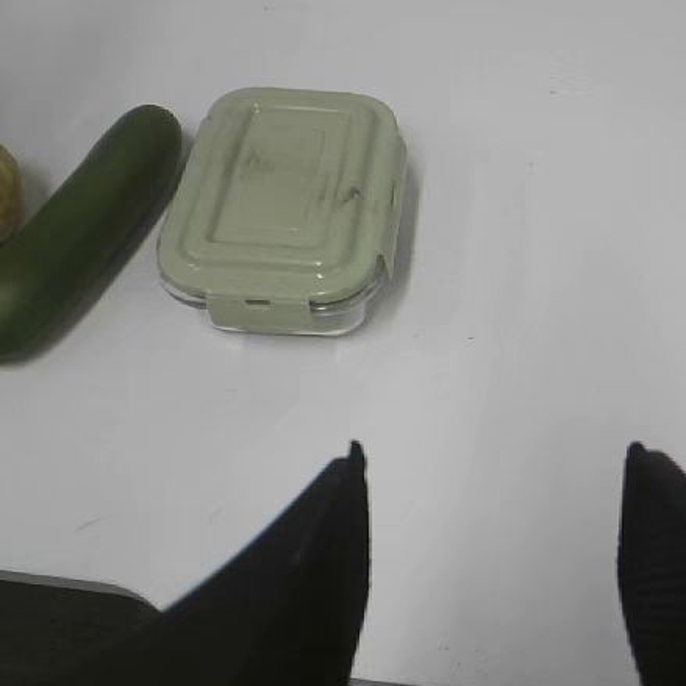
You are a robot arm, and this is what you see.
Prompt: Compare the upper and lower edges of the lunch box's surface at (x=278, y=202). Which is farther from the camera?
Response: upper

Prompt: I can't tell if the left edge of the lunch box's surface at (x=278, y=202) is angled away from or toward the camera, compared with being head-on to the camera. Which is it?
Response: away

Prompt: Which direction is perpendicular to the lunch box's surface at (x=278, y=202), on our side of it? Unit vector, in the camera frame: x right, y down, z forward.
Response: (-0.12, -0.56, -0.82)

